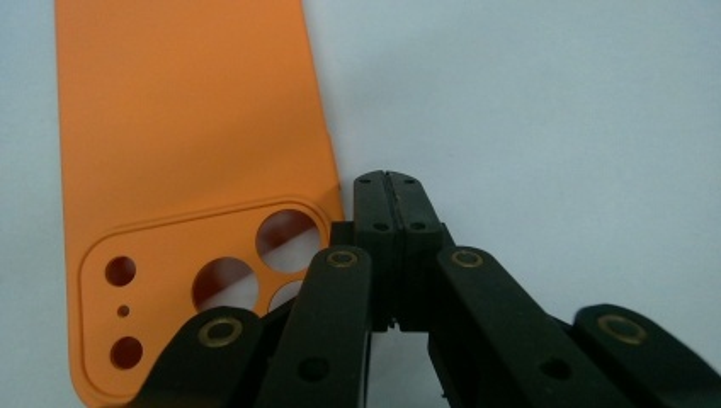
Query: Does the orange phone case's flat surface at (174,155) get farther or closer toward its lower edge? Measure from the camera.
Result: Closer.
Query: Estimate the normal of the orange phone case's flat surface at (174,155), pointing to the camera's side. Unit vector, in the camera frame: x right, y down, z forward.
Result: x=0.05, y=-0.22, z=-0.97
